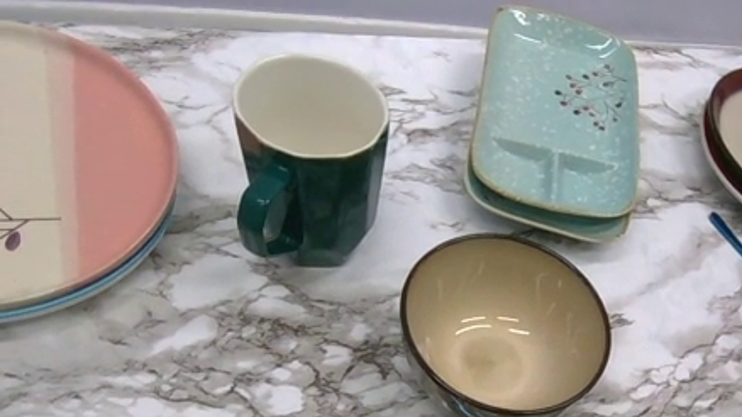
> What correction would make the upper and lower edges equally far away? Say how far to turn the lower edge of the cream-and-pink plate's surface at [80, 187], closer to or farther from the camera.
Turn it farther from the camera by 38°
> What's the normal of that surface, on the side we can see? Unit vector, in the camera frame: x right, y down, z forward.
[0.05, -0.60, -0.80]
